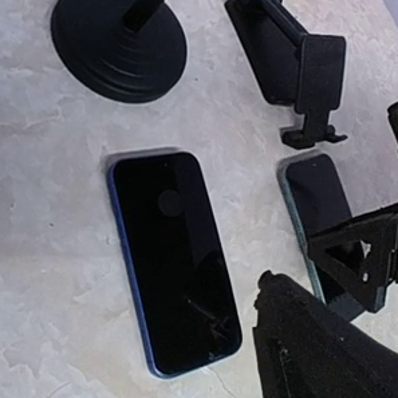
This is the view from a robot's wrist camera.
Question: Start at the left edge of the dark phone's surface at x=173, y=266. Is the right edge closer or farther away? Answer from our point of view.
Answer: Farther away.

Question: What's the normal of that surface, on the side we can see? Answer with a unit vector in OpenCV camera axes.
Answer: x=0.55, y=-0.26, z=-0.80

